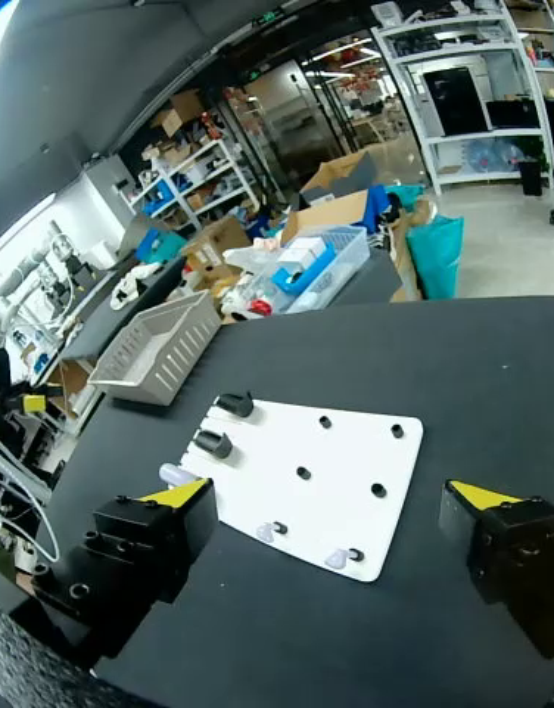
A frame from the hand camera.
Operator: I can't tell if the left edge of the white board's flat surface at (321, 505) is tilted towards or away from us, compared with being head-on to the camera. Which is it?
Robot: away
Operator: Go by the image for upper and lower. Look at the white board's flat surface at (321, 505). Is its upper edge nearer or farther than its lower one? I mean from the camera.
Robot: farther
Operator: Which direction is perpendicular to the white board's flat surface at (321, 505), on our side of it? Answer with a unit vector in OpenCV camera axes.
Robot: (-0.50, -0.66, -0.57)
